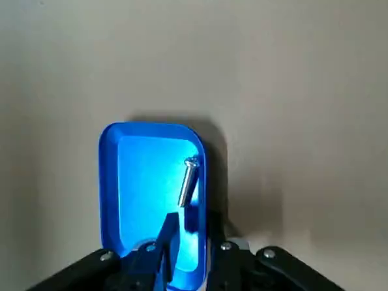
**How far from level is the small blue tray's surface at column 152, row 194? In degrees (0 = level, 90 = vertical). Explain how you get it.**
Normal (right, down, forward): [-0.49, 0.08, -0.87]
Up: [-0.51, 0.10, -0.85]
Result: 2 degrees

